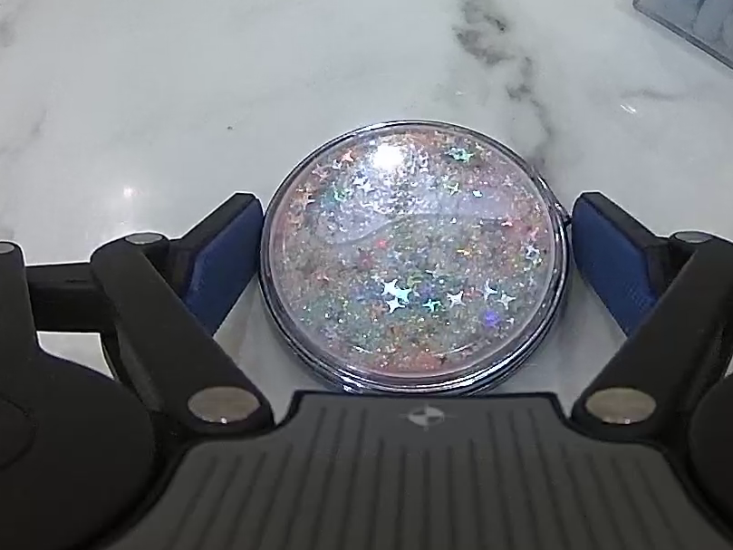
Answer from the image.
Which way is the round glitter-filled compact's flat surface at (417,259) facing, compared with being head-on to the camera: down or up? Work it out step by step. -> Normal (right, down, forward): (-0.06, -0.28, -0.96)
Result: up
